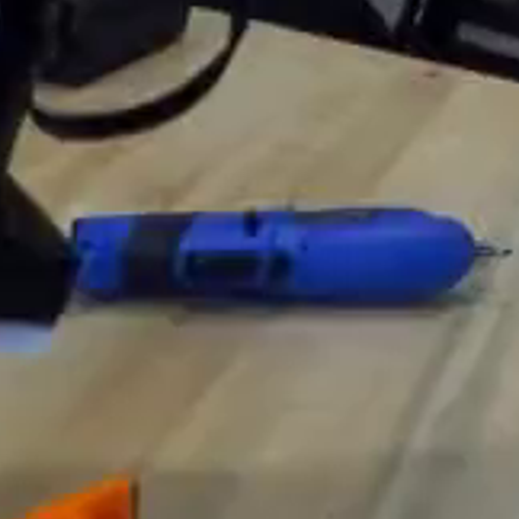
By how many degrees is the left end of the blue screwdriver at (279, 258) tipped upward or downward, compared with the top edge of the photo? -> 0°
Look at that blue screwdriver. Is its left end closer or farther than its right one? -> closer
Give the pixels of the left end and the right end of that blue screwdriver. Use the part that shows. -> (72, 259) and (494, 257)
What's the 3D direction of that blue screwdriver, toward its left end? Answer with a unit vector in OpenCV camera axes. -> (-0.98, 0.00, -0.19)
